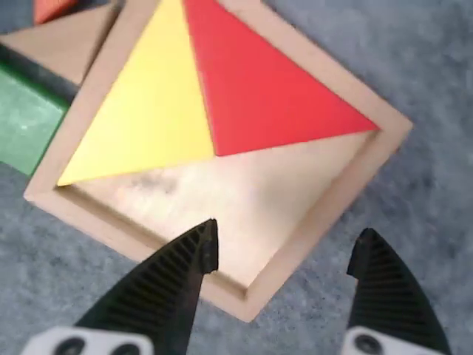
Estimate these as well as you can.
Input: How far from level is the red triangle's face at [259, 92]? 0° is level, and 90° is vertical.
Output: 2°
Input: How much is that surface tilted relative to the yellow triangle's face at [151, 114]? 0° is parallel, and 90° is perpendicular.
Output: 3°
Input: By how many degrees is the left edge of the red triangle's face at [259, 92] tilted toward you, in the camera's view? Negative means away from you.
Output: 5
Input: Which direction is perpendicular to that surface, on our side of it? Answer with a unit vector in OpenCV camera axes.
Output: (0.03, 0.30, -0.95)
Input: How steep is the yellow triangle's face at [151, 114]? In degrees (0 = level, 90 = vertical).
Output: 1°
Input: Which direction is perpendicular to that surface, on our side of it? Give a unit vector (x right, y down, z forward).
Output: (0.07, 0.30, -0.95)
